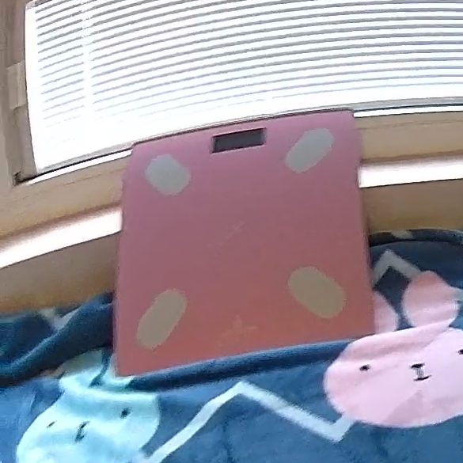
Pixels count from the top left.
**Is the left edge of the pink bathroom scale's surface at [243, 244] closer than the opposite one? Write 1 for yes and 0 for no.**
0

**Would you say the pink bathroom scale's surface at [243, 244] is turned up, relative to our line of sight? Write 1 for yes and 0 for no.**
1

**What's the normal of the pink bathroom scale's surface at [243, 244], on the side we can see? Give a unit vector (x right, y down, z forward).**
(-0.19, -0.46, -0.86)

